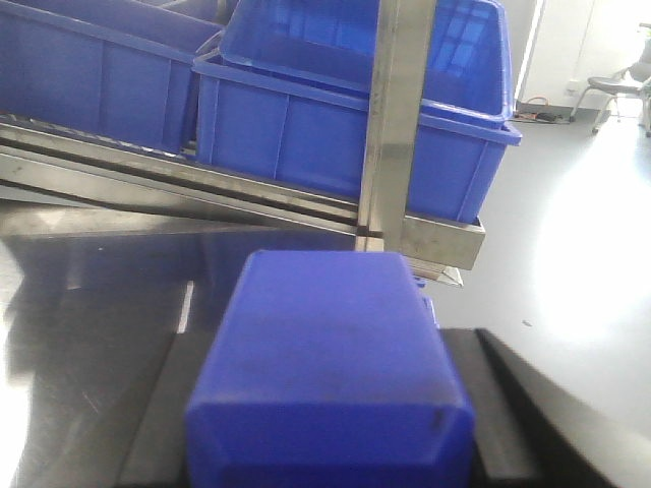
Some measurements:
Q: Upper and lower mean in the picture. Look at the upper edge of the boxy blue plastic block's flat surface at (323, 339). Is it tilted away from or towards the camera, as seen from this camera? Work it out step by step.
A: Normal (right, down, forward): [-0.03, -0.92, -0.38]
Result: away
